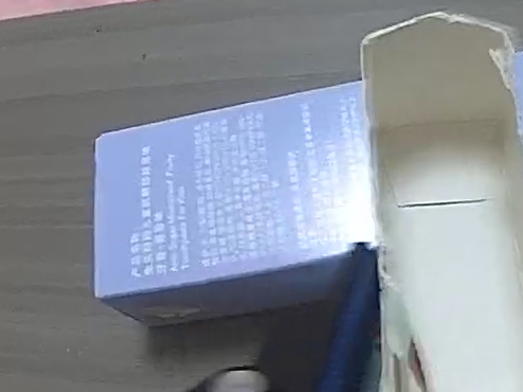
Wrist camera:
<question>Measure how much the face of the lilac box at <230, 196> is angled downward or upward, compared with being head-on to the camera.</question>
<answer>Up by 23°.</answer>
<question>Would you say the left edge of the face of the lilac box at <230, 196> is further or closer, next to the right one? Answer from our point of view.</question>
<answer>Further.</answer>
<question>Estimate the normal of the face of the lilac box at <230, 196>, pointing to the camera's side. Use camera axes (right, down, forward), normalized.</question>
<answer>x=-0.26, y=-0.37, z=-0.89</answer>
